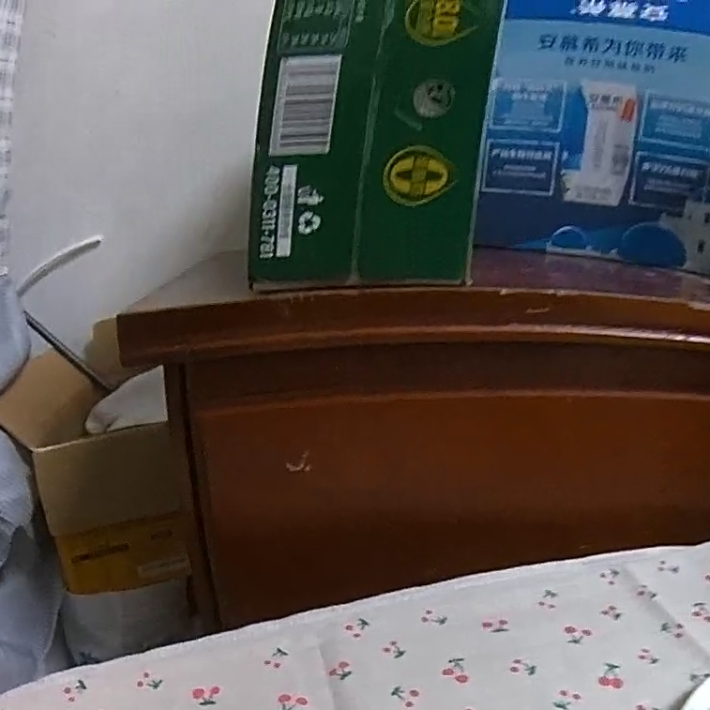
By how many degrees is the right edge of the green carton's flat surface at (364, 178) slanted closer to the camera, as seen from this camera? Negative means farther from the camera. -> 2
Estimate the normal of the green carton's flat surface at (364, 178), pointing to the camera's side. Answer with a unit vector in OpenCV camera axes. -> [-0.04, 0.22, -0.98]
